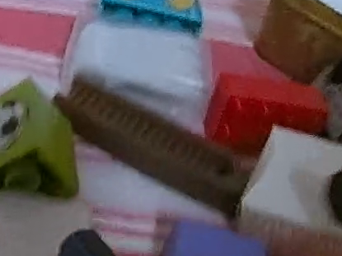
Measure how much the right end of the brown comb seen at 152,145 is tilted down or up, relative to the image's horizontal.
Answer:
Down by 28 degrees.
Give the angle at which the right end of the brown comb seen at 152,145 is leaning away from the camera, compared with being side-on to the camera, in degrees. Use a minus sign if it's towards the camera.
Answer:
-6
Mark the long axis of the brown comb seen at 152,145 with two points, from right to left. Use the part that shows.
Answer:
245,197 and 56,95
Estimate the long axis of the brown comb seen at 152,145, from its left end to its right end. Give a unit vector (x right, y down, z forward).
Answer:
(0.89, 0.44, -0.09)
